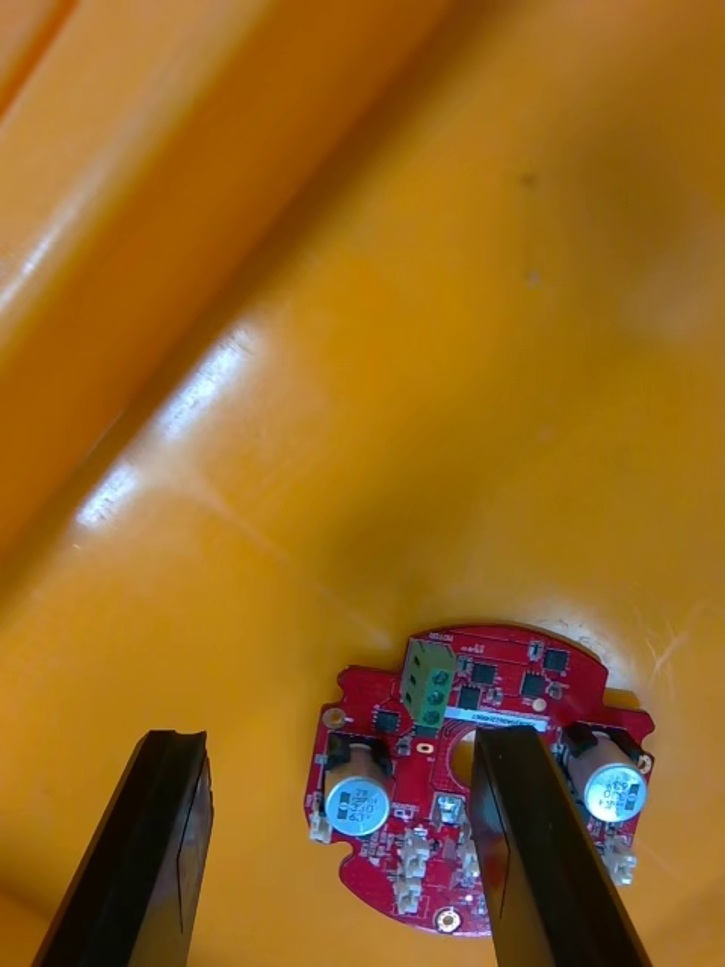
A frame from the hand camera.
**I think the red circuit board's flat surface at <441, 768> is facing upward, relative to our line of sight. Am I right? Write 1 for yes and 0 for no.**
0

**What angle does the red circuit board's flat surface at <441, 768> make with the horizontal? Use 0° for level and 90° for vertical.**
10°.

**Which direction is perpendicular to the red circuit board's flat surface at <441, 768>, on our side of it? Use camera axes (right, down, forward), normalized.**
(0.04, 0.14, -0.99)

